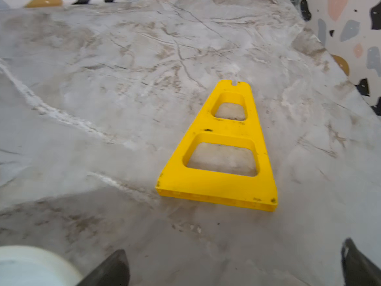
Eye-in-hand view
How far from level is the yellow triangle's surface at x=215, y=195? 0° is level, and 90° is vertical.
1°.
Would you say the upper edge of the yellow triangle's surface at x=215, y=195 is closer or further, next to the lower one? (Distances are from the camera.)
Further.
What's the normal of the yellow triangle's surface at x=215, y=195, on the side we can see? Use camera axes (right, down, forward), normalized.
[-0.12, -0.55, -0.83]
